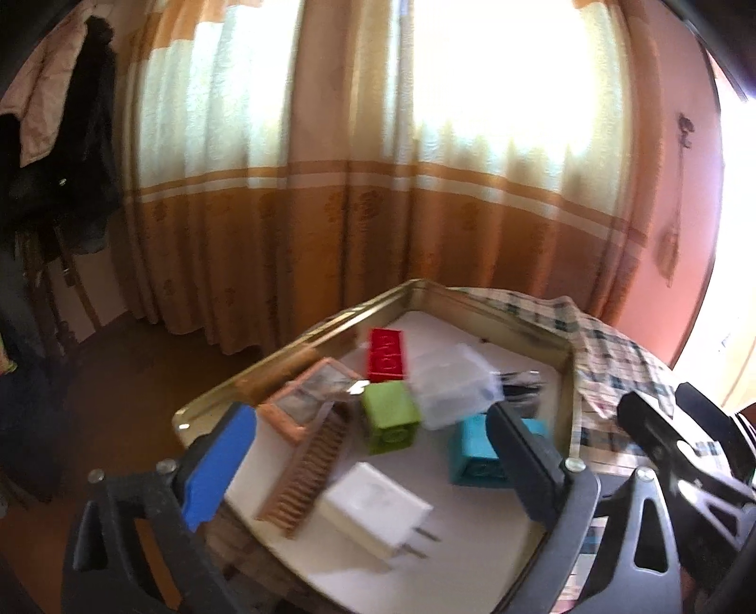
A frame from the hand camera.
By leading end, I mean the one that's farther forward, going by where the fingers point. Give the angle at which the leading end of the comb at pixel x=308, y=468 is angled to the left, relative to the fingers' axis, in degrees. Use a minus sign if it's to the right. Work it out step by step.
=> Ends: upper x=342, y=403; lower x=275, y=531
Axis, lower to upper (right, down, forward): x=0.30, y=-0.53, z=0.80
Fingers: x=-0.04, y=-0.21, z=0.98
Result: -20
